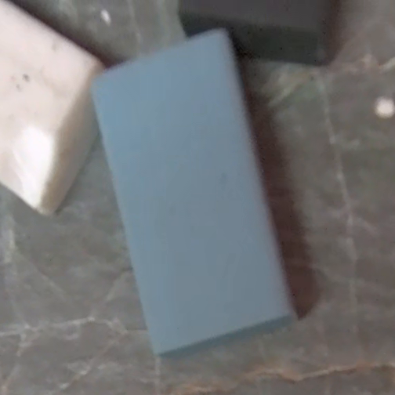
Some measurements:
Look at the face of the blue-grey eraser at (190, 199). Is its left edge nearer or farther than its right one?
Farther
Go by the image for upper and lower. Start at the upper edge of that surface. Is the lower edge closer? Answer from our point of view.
Yes
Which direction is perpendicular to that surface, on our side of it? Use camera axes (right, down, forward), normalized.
x=-0.28, y=-0.36, z=-0.89
